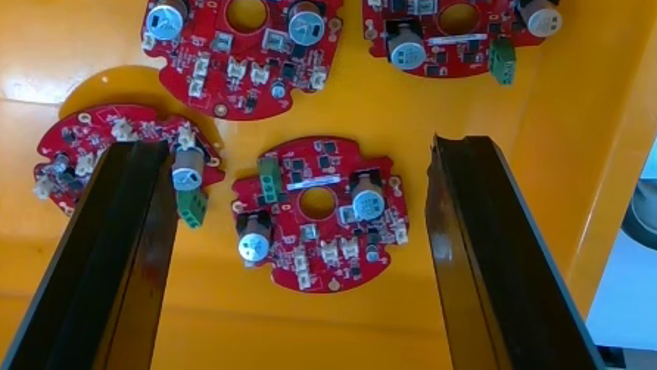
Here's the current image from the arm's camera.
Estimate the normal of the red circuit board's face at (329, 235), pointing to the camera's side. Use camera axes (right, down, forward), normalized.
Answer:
x=0.01, y=0.54, z=-0.84
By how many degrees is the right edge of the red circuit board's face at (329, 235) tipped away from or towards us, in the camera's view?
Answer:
1° away from us
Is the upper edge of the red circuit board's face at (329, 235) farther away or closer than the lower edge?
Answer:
closer
